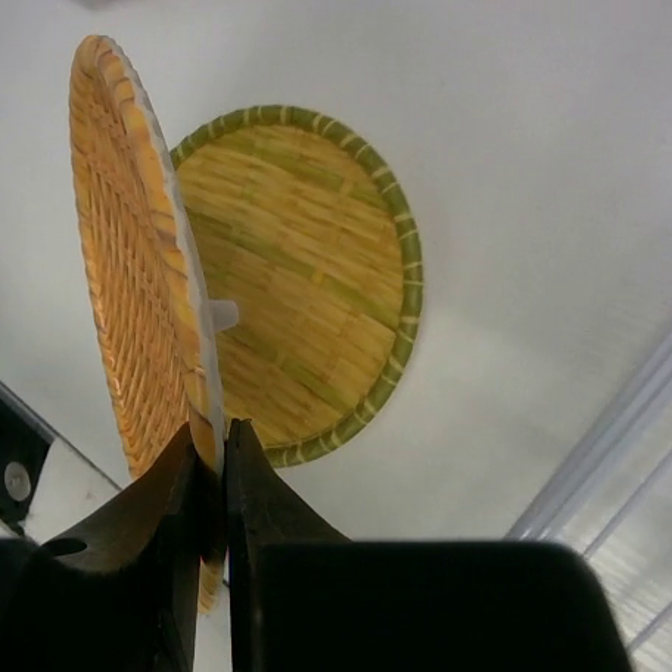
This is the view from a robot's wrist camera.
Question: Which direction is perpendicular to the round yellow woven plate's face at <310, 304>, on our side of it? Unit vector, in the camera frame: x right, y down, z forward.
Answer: x=-0.49, y=-0.01, z=-0.87

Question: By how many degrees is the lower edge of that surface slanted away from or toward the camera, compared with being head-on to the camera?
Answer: toward by 4°

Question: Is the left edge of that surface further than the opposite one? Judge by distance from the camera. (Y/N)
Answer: Y

